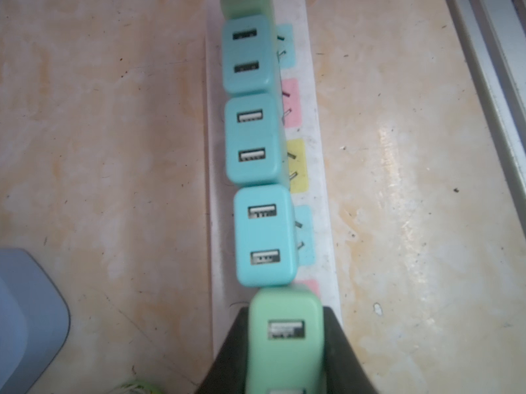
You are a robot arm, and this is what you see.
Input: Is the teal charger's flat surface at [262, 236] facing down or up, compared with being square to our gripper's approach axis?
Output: Up
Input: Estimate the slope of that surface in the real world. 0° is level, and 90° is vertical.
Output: 6 degrees
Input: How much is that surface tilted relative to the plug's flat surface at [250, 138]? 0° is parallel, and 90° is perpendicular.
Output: 4 degrees
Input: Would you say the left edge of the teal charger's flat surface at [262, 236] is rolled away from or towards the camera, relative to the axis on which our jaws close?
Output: Away
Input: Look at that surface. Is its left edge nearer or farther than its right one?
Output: Farther
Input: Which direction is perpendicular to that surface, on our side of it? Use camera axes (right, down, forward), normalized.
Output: x=-0.25, y=-0.25, z=-0.93
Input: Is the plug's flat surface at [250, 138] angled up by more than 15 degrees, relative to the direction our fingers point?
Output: Yes
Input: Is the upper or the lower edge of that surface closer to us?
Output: Lower
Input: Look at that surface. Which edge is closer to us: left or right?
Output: Right
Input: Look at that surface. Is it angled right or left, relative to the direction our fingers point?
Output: Left
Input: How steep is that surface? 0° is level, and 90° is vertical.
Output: 2 degrees
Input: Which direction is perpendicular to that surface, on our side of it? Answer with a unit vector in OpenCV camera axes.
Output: x=-0.22, y=-0.19, z=-0.96
